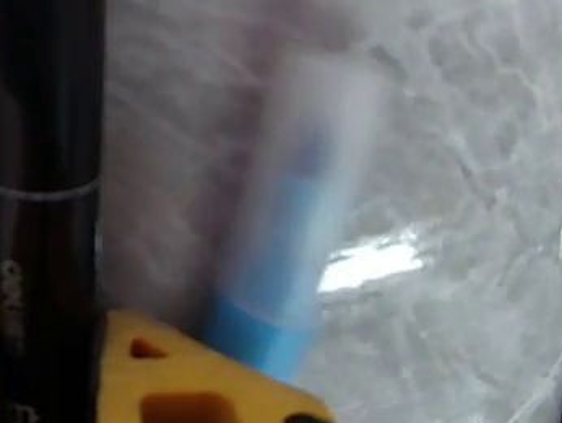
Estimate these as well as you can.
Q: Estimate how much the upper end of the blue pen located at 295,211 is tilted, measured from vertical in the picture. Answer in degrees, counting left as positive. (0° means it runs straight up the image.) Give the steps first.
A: Ends: upper 334,48; lower 243,369
Result: -16
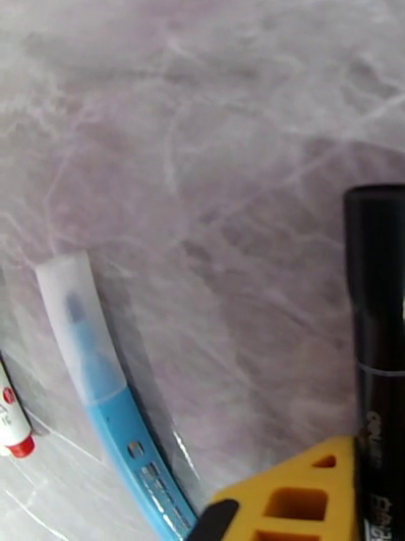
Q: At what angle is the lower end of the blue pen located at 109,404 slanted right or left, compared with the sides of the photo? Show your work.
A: Ends: lower 185,539; upper 61,256
Result: 24 degrees right
